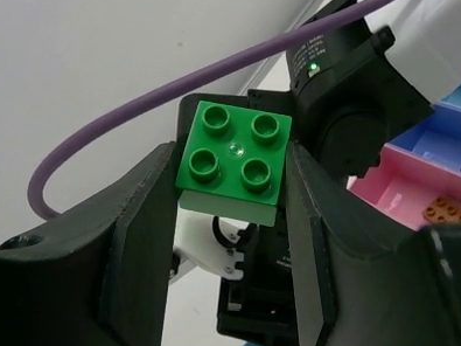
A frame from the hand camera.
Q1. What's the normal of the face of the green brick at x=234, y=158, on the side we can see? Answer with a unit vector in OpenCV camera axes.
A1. (0.02, -0.34, -0.94)

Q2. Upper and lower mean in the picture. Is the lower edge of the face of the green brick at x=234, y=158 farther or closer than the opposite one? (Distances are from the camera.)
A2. closer

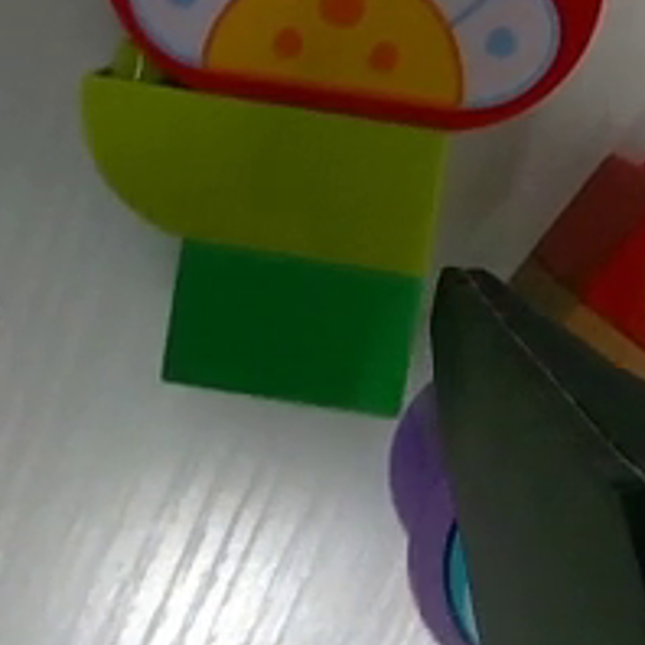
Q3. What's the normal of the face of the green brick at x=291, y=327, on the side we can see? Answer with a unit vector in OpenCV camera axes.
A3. (0.02, 0.26, -0.97)

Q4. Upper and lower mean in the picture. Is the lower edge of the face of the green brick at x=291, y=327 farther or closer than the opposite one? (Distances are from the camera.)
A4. farther

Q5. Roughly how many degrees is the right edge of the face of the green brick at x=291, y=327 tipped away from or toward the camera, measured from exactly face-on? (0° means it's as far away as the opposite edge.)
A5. 0 degrees

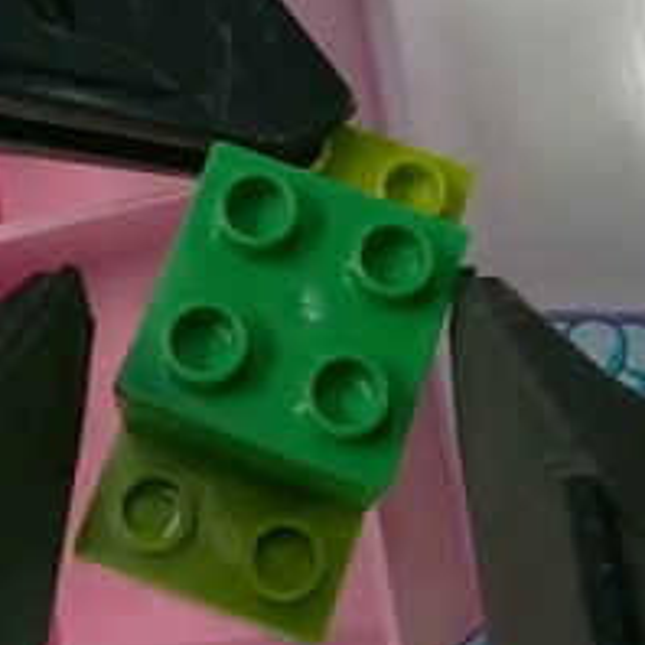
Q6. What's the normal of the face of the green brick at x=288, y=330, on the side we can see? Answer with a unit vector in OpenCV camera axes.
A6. (0.02, -0.17, -0.99)

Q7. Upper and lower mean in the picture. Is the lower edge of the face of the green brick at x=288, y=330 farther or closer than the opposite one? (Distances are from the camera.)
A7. closer

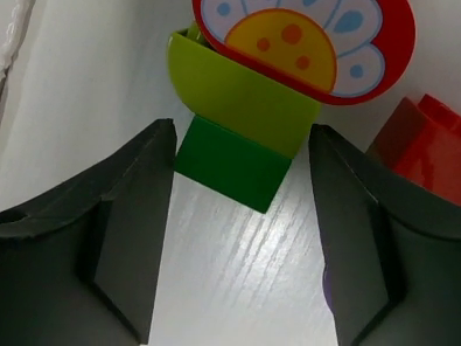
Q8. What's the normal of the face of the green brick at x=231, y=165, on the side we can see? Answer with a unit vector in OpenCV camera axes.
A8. (-0.19, 0.40, -0.90)

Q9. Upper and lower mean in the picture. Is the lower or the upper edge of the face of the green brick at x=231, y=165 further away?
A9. lower

